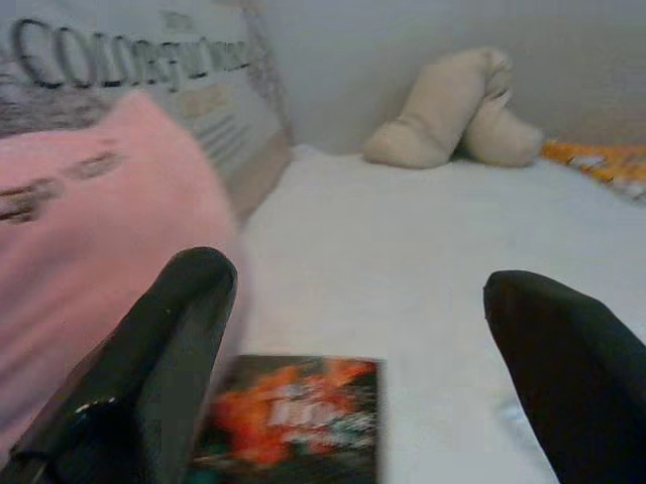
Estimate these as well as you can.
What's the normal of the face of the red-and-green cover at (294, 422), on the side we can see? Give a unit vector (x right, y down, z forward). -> (-0.03, -0.90, -0.43)
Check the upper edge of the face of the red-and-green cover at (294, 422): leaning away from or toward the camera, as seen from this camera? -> away
